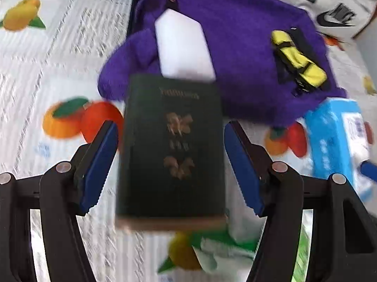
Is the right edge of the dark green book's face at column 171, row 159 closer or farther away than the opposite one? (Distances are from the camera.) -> Farther away.
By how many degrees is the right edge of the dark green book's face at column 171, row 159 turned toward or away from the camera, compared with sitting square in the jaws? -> Away from the camera by 12°.
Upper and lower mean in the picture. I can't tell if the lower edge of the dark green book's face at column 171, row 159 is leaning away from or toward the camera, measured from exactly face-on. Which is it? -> Toward the camera.
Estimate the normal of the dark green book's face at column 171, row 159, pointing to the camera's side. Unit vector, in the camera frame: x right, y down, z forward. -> [0.30, -0.22, -0.93]
